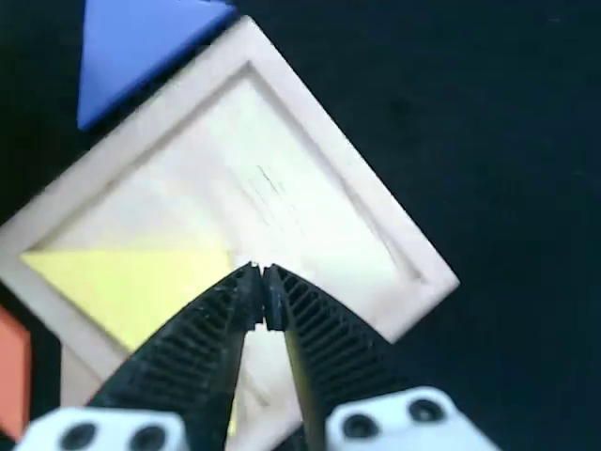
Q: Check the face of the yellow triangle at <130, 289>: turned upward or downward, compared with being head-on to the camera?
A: down
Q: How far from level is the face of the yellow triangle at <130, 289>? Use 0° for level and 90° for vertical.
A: 1°
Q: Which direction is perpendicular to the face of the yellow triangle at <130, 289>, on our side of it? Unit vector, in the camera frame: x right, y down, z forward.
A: (0.18, 0.08, -0.98)
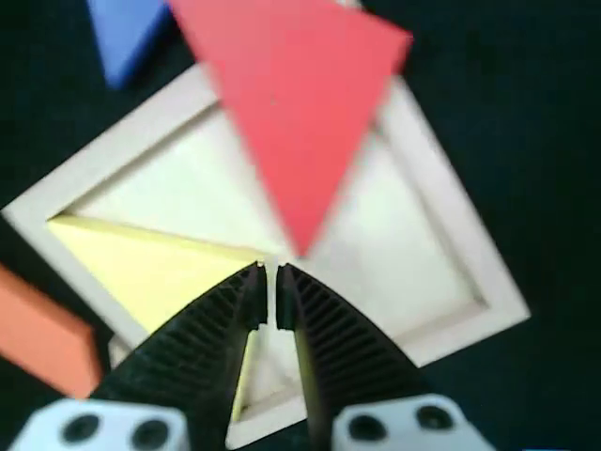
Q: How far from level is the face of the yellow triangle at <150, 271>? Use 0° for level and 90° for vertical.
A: 1°
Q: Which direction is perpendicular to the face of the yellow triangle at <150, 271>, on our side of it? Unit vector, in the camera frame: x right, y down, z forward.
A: (0.01, 0.39, -0.92)
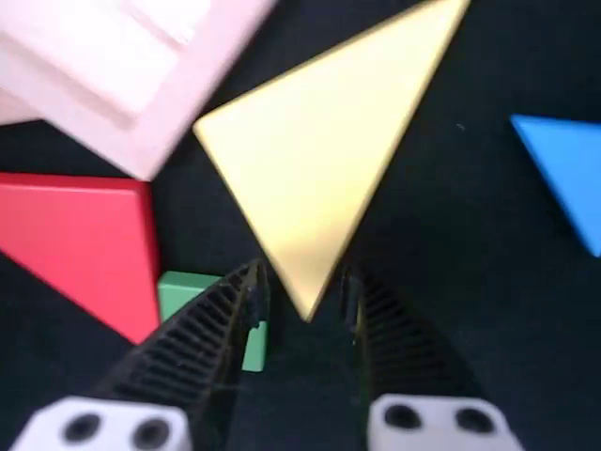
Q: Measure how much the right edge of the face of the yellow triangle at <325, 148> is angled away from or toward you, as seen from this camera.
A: 1° toward
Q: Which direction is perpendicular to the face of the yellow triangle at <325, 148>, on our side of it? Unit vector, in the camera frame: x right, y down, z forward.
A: (-0.06, 0.48, -0.88)
